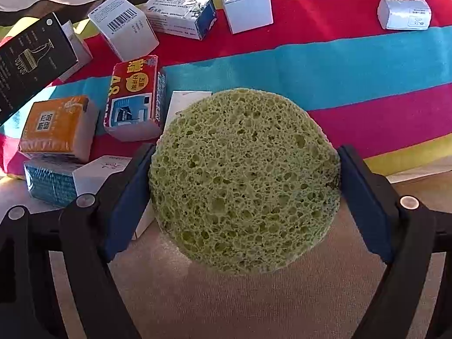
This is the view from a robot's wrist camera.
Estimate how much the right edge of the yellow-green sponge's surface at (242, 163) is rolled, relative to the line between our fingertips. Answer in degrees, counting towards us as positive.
-5
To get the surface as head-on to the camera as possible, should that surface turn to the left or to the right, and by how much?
turn it 4 degrees left
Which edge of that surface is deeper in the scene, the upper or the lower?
upper
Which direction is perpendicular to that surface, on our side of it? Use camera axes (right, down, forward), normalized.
x=0.02, y=-0.13, z=-0.99
